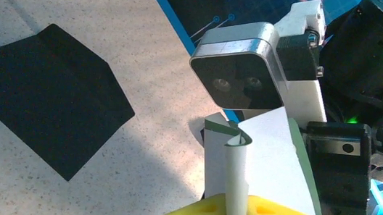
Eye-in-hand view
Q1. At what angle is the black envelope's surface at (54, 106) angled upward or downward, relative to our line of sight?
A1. 29° up.

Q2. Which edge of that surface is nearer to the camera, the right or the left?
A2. Left.

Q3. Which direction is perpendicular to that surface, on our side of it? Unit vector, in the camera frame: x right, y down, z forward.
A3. x=0.72, y=-0.43, z=-0.54

